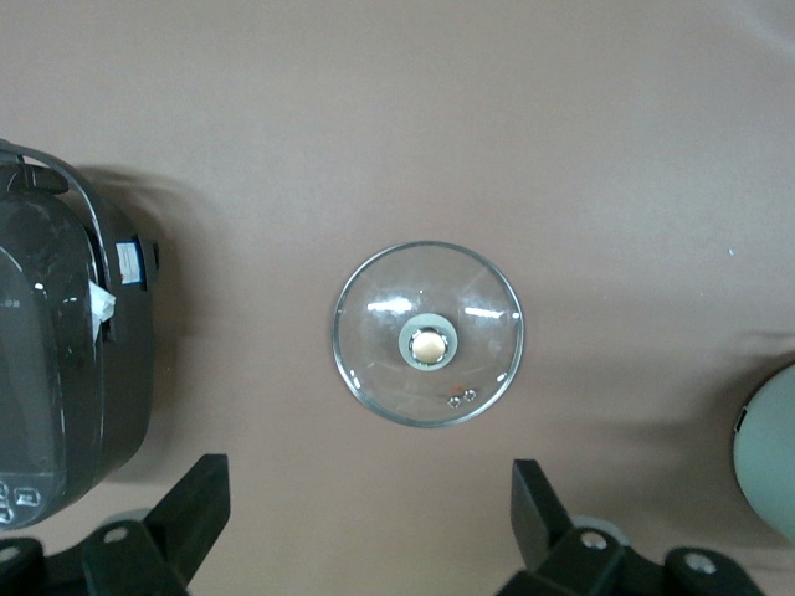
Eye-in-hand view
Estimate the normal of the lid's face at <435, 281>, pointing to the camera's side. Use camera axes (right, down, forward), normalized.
(-0.03, 0.11, -0.99)
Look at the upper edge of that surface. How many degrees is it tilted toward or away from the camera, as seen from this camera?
4 degrees toward the camera
